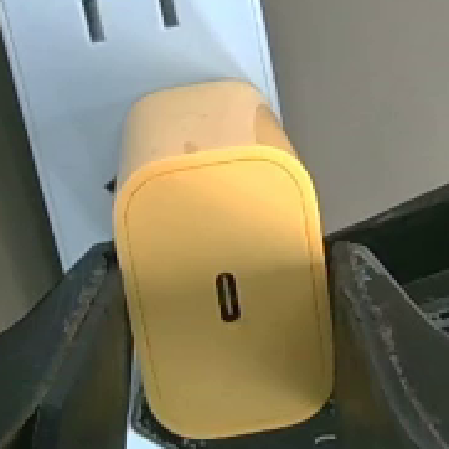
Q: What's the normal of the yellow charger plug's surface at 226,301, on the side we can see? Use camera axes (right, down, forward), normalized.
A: (0.06, 0.36, -0.93)
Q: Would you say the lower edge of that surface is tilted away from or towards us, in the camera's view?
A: Away from us.
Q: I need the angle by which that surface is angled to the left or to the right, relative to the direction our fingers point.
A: To the right by 5°.
